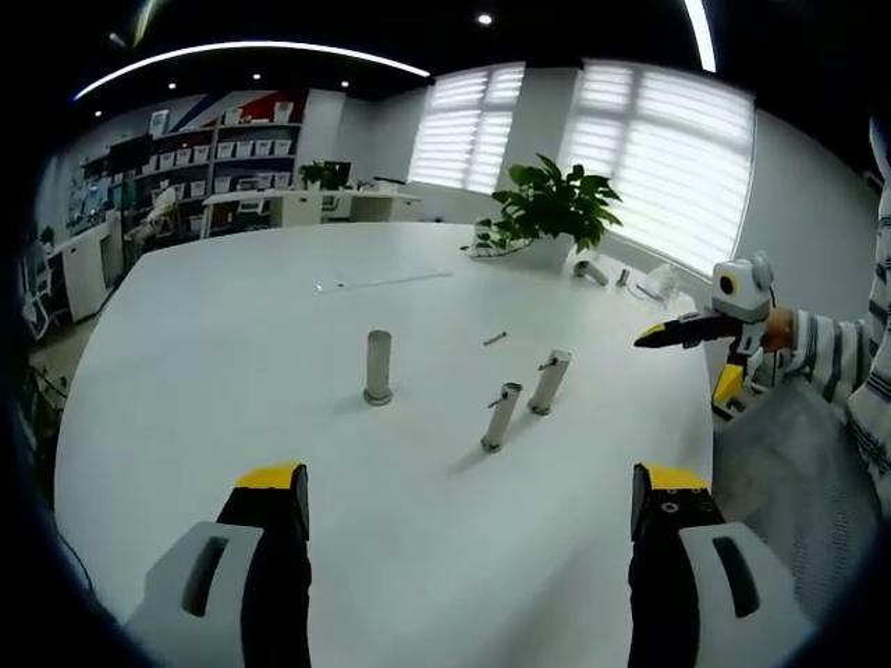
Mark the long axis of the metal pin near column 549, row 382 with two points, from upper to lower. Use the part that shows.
column 562, row 350 and column 536, row 413
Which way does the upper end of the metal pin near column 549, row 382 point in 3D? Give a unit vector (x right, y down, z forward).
[0.14, -0.86, -0.48]
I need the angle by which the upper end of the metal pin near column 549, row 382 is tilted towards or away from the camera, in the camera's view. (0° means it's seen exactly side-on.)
towards by 33°
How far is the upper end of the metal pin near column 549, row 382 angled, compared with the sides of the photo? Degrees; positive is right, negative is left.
23
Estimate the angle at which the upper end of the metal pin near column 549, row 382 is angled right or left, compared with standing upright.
left by 1°
